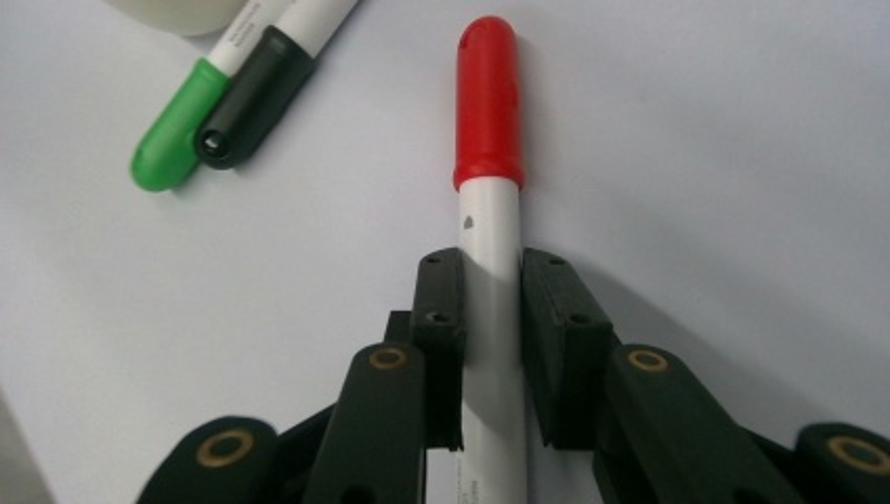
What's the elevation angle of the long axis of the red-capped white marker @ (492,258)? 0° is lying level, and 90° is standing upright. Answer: 1°
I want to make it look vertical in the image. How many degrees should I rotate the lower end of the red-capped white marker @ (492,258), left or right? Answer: Turn it 1° left
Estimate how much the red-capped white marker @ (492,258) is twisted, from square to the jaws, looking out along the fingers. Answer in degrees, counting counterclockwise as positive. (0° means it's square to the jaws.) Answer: 0
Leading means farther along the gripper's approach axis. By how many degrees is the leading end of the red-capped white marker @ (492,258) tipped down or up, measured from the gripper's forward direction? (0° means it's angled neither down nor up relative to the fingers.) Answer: 61° up
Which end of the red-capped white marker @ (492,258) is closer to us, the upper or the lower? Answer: Lower
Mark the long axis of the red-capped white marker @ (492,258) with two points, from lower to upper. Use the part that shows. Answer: (494,503) and (490,17)
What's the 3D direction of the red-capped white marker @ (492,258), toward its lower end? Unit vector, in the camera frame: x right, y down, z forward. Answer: (-0.01, 0.98, -0.19)
